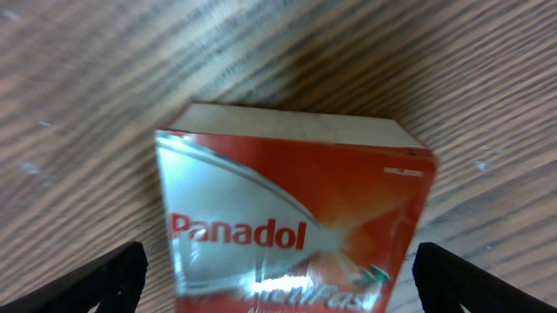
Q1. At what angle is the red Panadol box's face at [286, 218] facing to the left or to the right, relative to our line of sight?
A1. 0 degrees.

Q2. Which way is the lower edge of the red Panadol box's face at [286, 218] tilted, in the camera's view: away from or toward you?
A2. Away from me.

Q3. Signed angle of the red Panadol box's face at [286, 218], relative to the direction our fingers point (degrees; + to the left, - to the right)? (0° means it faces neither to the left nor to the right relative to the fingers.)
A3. 1

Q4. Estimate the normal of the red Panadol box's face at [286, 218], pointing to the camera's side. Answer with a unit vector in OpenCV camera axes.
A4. [-0.02, 0.33, -0.94]

